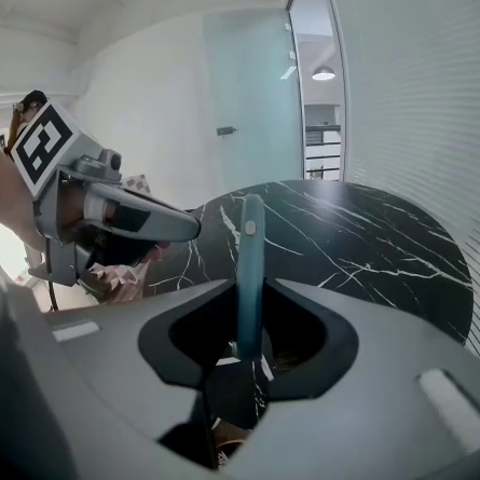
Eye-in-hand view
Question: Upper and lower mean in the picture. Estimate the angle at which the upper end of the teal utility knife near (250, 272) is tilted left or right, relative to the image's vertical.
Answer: 2 deg right

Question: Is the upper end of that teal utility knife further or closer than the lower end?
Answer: further

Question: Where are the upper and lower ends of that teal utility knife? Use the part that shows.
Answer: (253, 194) and (248, 360)

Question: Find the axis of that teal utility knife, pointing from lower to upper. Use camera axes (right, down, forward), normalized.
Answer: x=0.06, y=-0.94, z=0.33

